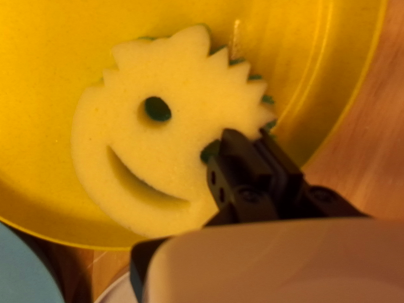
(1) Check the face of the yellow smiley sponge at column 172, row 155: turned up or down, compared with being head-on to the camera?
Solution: down
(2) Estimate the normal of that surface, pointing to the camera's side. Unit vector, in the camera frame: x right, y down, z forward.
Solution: (0.02, 0.24, -0.97)
